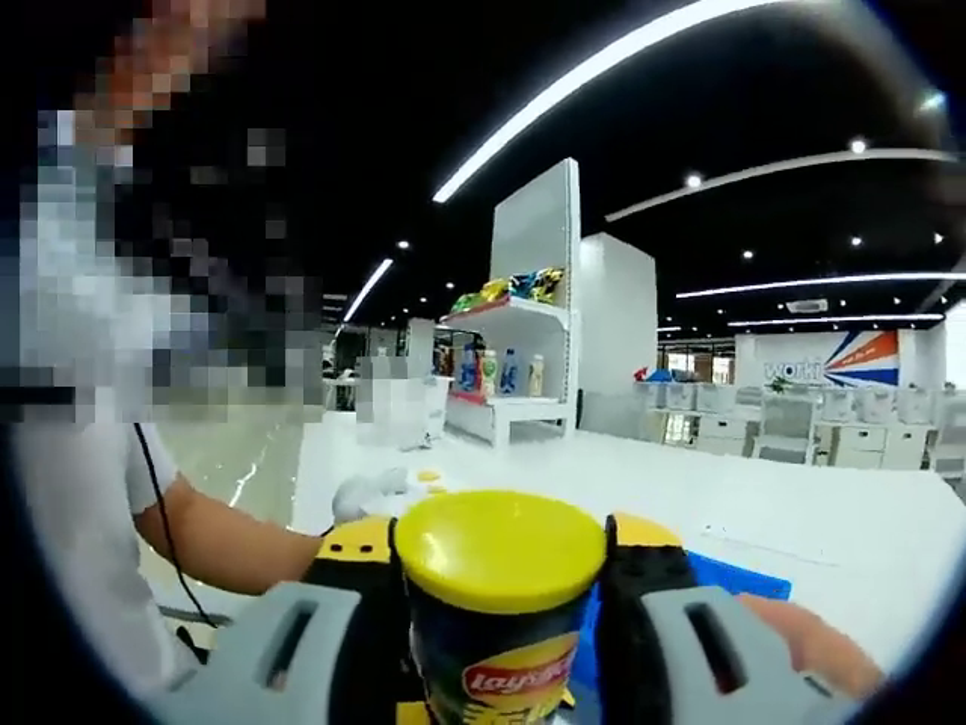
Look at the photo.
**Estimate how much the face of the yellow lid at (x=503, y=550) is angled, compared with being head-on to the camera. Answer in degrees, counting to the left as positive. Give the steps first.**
Normal (right, down, forward): (0.05, -0.99, -0.10)
Result: -6

